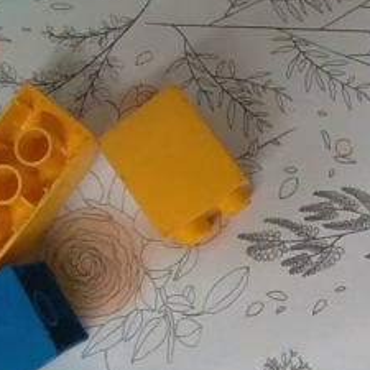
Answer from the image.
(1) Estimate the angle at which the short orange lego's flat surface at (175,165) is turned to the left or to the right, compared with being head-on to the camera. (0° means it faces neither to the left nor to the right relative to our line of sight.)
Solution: To the left by 10 degrees.
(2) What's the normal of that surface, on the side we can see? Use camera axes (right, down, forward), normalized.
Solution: (-0.15, -0.08, -0.99)
